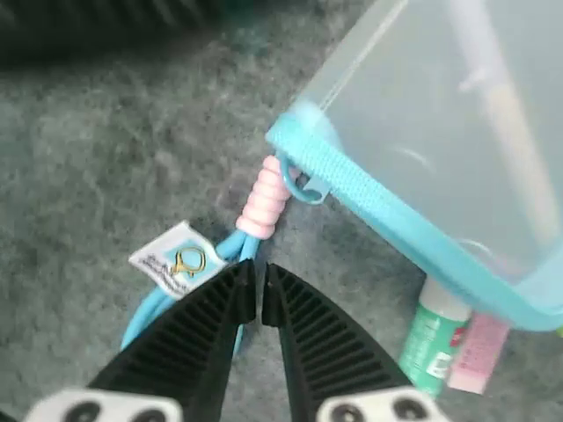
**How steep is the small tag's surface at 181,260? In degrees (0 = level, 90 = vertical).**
3 deg

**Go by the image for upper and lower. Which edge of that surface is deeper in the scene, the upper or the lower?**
lower

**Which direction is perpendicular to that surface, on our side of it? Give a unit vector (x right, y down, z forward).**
(-0.06, 0.16, -0.98)

